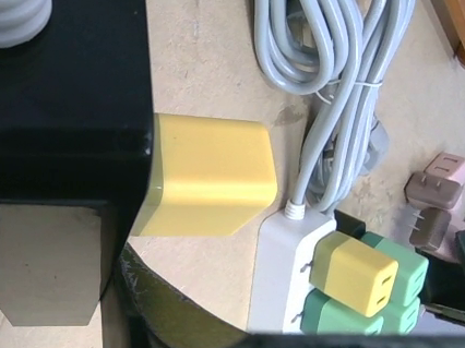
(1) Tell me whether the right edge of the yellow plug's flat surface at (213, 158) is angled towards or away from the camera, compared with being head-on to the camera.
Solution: Away from the camera.
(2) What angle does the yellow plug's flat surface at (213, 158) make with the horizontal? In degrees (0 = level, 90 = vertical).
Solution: 51 degrees.
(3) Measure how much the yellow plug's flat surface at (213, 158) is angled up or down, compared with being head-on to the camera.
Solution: Up by 24 degrees.
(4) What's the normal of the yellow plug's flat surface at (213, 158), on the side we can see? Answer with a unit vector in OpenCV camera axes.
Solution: [0.39, -0.34, -0.85]
